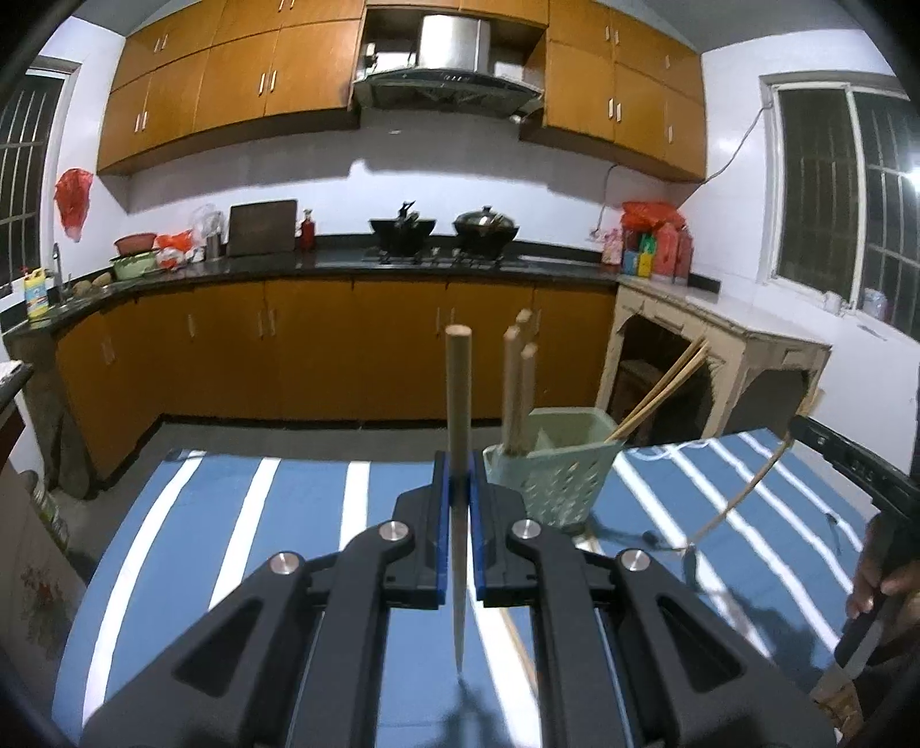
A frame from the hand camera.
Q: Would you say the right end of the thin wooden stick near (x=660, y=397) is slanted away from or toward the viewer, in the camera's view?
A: Toward
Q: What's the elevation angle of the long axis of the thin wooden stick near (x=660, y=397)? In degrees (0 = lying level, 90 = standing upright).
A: 62°
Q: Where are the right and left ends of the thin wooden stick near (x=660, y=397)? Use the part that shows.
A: (x=710, y=347) and (x=607, y=444)
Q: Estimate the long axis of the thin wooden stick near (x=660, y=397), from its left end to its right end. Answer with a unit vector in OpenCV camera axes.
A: (0.47, -0.67, -0.57)
